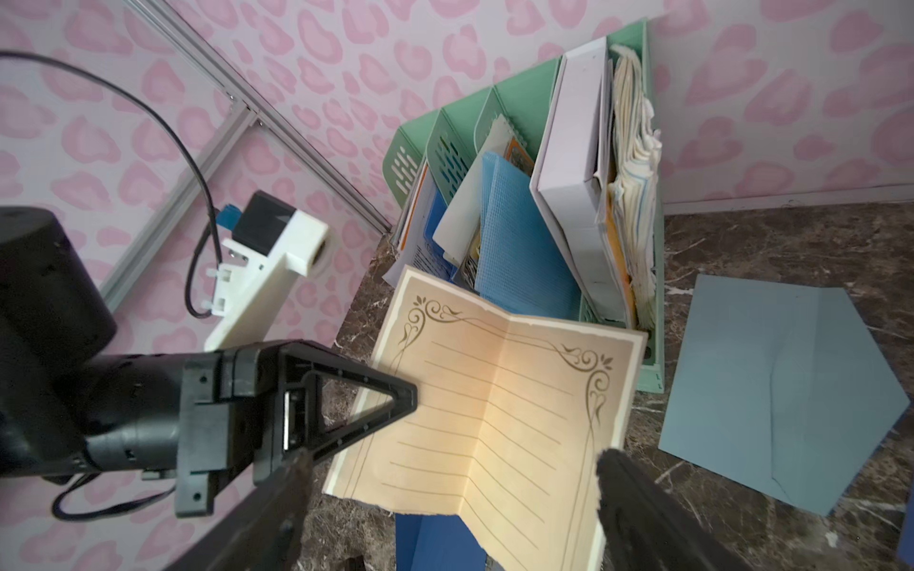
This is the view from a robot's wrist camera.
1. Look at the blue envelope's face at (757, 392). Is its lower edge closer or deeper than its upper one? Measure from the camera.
closer
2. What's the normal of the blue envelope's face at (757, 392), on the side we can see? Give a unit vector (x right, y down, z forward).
x=-0.51, y=-0.48, z=-0.71
